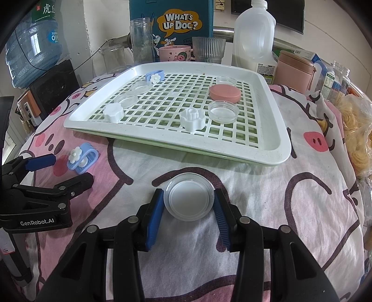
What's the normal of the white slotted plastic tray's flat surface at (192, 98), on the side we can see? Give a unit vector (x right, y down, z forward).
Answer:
x=-0.05, y=-0.64, z=-0.77
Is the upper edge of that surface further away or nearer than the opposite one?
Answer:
Further away
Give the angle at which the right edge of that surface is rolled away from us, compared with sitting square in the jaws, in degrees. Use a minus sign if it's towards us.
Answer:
-2
